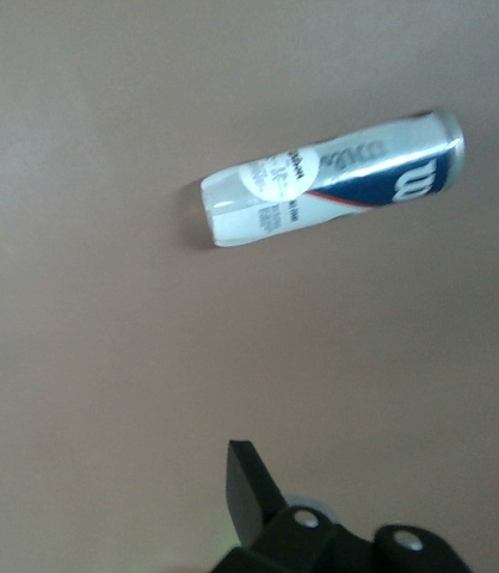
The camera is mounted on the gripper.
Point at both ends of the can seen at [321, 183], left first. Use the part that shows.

[206, 215] and [465, 143]

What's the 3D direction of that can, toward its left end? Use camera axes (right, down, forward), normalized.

(-0.96, 0.25, -0.10)

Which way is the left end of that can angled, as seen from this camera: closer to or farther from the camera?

closer to the camera

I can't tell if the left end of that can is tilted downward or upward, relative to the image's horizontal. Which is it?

downward

